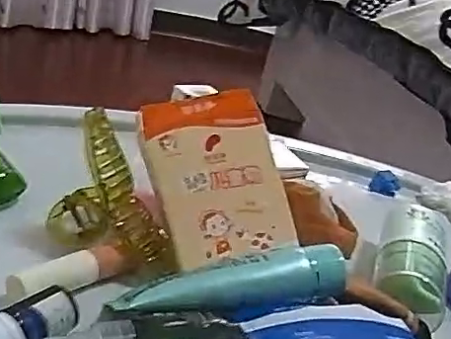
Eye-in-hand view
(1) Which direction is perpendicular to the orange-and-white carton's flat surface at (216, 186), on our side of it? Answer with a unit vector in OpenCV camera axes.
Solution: (0.21, -0.29, -0.93)
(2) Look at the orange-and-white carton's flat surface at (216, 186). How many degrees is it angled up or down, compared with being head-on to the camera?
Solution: 16 degrees up
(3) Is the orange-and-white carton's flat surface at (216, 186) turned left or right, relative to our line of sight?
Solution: right
